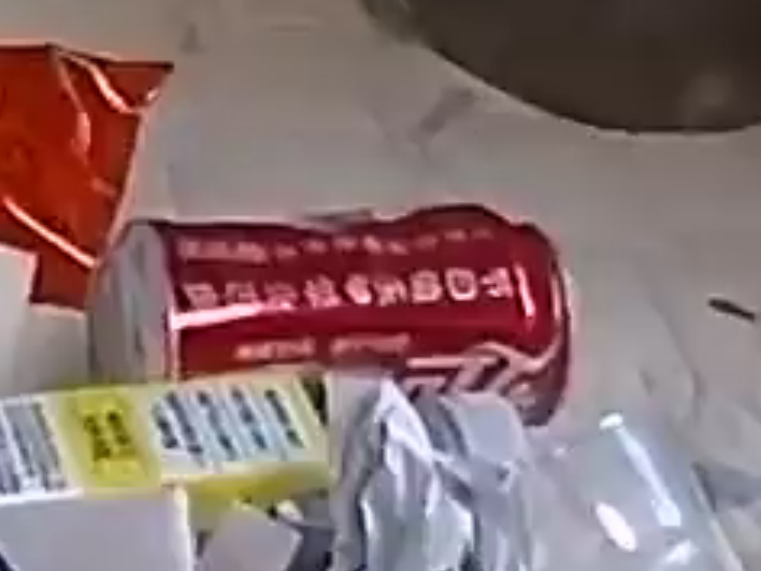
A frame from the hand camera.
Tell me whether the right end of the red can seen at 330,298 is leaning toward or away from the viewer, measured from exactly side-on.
Away.
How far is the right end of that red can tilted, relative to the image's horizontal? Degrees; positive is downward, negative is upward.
0
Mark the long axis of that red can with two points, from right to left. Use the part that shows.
571,296 and 89,299
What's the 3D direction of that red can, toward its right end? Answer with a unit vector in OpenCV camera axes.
(0.94, -0.01, 0.34)
